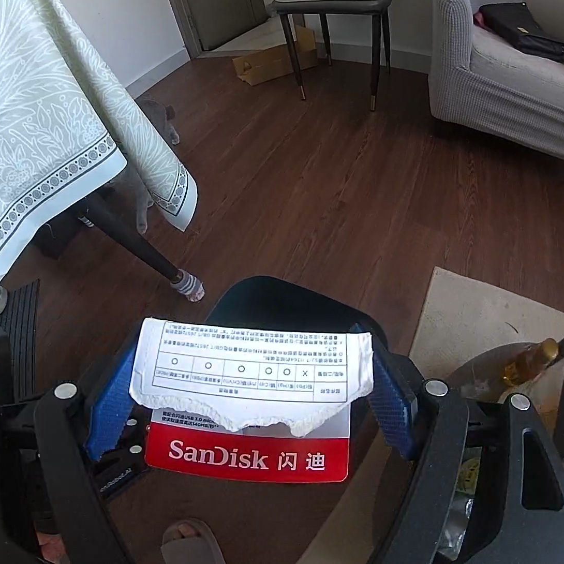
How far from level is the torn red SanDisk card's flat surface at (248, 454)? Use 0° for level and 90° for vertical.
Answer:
11°
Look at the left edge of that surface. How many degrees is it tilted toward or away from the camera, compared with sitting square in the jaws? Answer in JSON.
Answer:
{"direction": "away", "degrees": 2}
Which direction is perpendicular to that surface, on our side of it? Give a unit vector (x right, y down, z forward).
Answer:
(0.06, -0.47, -0.88)
